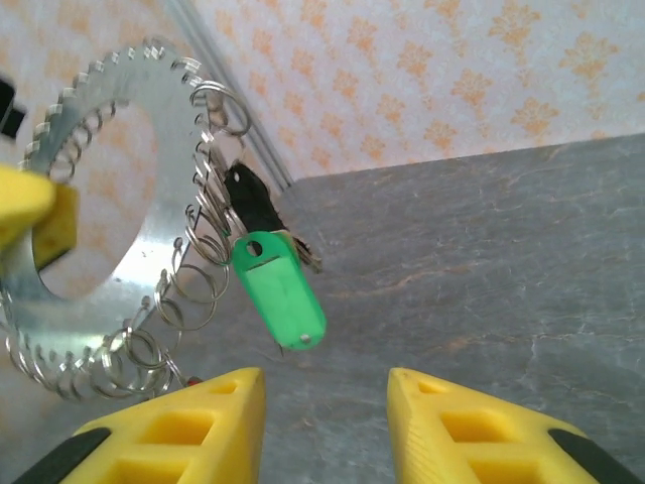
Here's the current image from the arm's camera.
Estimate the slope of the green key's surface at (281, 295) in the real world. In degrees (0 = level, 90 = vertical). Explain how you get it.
Normal (right, down, forward): x=-0.07, y=0.15, z=-0.99
Up: x=-0.45, y=-0.77, z=-0.45
Result: 68 degrees.
